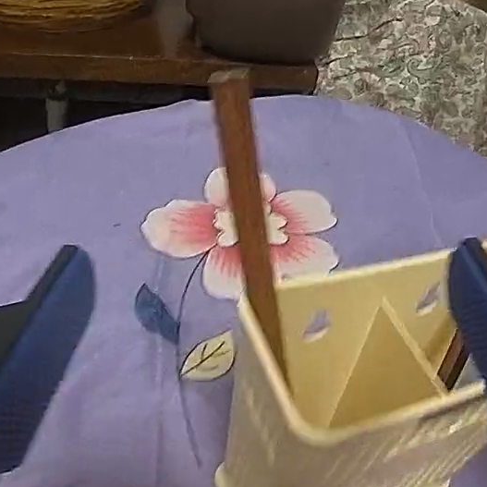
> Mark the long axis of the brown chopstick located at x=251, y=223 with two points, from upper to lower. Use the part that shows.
x=224, y=68 and x=279, y=378
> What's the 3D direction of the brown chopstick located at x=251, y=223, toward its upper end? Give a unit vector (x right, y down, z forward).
[-0.16, -0.87, -0.47]
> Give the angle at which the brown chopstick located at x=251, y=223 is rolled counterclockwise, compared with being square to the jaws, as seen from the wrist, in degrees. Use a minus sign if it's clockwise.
9
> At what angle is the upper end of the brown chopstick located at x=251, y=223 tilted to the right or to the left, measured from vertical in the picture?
10° left
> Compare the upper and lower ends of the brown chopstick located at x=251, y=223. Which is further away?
lower
